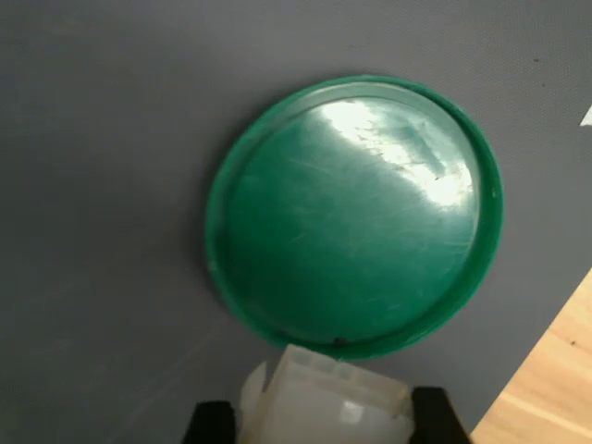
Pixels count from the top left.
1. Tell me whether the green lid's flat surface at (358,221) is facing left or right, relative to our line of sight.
right
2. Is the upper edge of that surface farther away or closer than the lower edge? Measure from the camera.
closer
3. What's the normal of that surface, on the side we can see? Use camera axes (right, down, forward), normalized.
(0.10, 0.30, -0.95)
